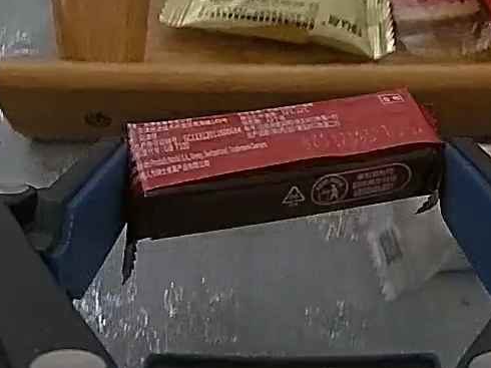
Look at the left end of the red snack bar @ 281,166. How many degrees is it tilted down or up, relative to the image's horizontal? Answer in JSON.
{"direction": "down", "degrees": 11}
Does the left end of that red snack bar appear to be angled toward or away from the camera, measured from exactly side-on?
toward
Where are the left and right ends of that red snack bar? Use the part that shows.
123,193 and 438,132
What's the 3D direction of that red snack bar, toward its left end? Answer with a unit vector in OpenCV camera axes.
x=-0.95, y=0.19, z=-0.25
